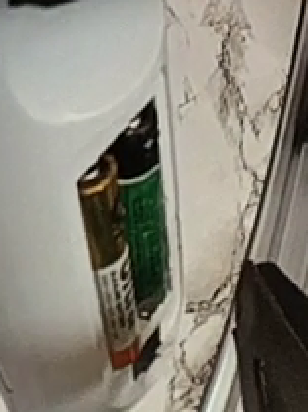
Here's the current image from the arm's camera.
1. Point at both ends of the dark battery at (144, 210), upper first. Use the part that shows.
(133, 106) and (154, 314)
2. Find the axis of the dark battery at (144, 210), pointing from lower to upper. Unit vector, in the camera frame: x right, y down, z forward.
x=-0.07, y=-0.73, z=-0.68
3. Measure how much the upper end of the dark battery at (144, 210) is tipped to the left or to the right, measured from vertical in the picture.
Left by 6 deg.
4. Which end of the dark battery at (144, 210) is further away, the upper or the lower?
Lower.
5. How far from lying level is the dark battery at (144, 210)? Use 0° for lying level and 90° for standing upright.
51 deg.
